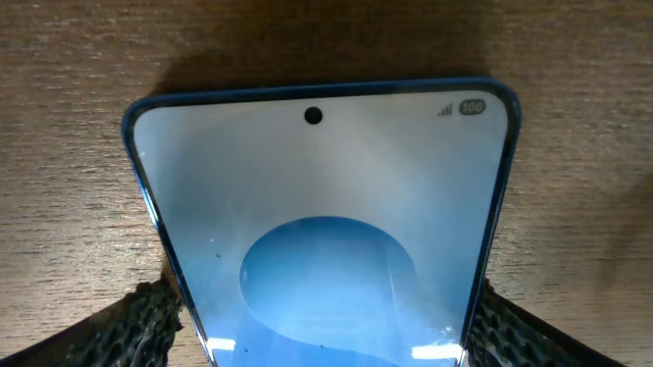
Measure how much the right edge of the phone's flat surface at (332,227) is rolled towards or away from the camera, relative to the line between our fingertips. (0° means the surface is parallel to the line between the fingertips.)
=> 1° towards the camera
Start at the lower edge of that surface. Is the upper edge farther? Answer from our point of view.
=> No
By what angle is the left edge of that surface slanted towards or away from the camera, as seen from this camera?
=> 0°
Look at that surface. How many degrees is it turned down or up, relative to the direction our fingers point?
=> 1° down
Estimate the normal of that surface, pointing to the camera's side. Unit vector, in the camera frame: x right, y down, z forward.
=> [-0.02, 0.46, -0.89]
